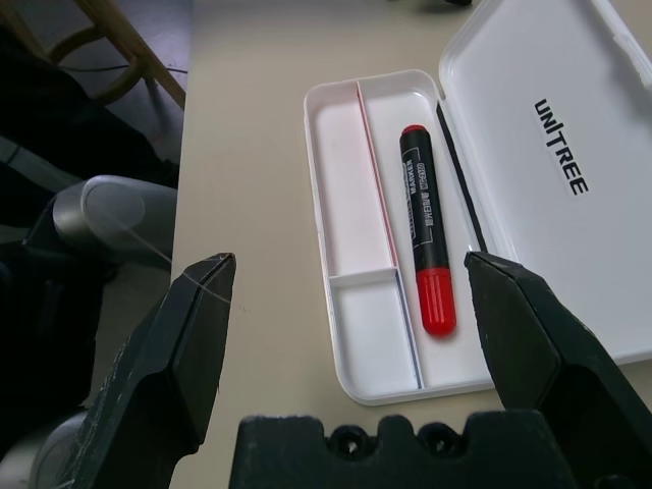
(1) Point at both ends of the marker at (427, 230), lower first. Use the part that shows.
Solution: (440, 335) and (413, 125)
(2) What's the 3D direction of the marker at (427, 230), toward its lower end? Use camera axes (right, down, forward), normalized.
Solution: [0.02, 0.92, -0.39]
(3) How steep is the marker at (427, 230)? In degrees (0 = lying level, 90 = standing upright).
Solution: 2 deg
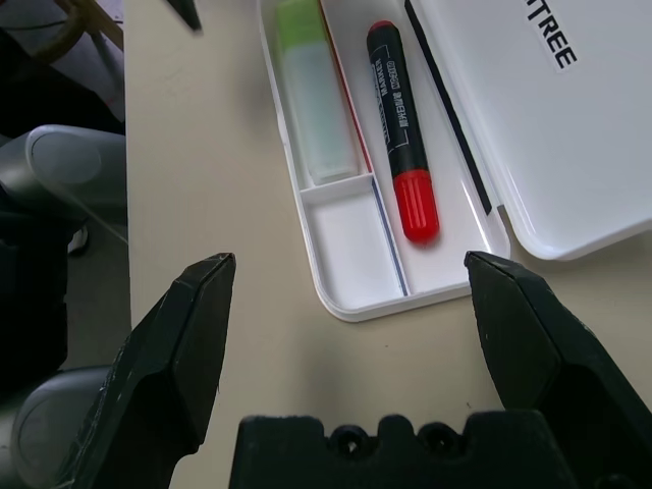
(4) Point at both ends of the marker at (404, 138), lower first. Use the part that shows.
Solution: (424, 244) and (381, 21)
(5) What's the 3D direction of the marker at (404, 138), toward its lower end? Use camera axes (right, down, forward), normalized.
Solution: [0.11, 0.95, -0.28]
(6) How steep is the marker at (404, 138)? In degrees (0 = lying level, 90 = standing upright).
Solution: 2 deg
